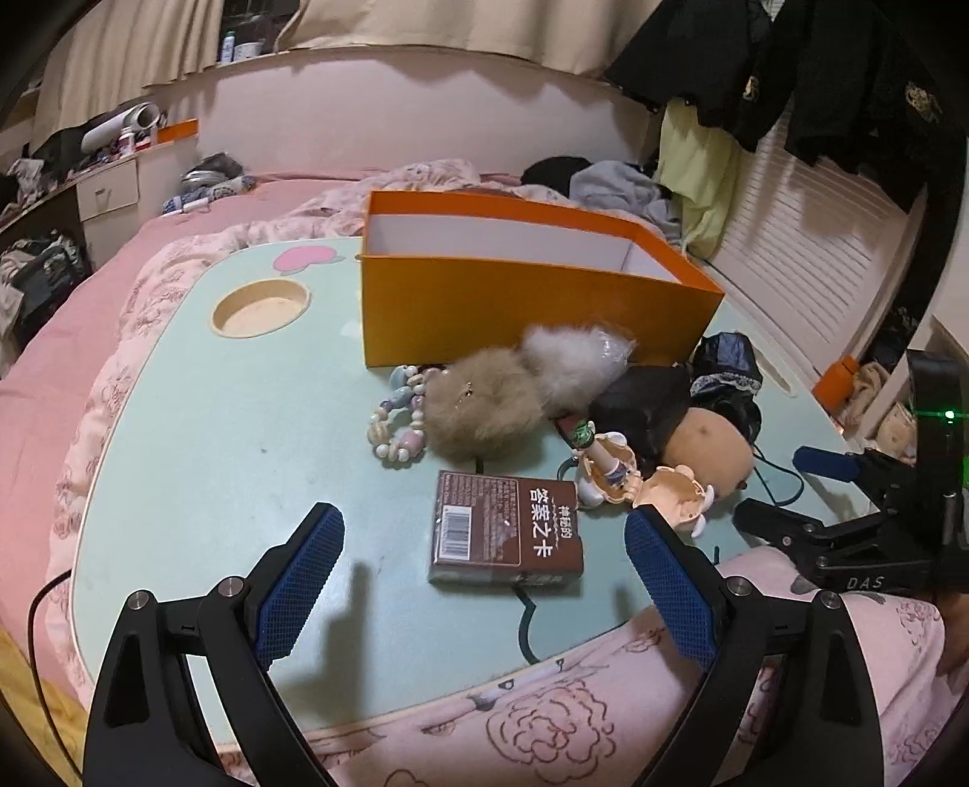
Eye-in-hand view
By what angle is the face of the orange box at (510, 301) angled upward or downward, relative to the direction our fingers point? down by 35°
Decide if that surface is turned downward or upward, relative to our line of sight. down
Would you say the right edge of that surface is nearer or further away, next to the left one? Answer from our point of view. further away
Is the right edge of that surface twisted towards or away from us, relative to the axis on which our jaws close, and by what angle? away by 13°
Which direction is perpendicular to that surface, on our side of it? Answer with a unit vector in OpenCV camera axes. (0.23, 0.73, -0.65)
